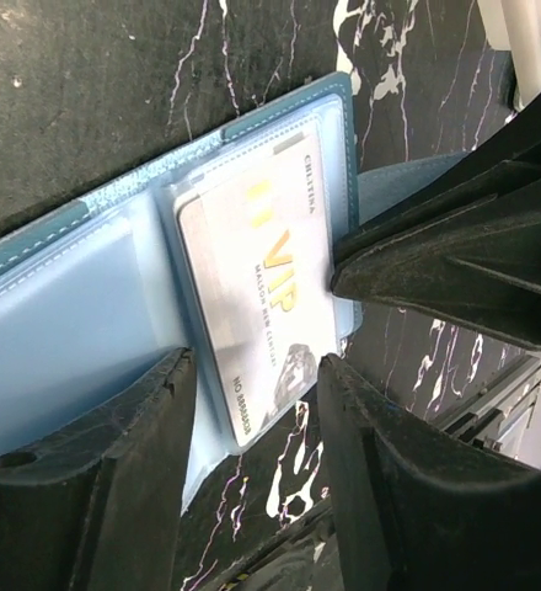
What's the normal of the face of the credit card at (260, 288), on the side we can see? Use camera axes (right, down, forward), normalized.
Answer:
[0.74, 0.28, -0.61]
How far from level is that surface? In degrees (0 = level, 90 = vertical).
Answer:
3°
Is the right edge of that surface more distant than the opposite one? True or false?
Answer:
True
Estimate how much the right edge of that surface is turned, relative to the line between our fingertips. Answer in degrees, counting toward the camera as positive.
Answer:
-47
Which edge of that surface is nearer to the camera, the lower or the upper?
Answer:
Upper
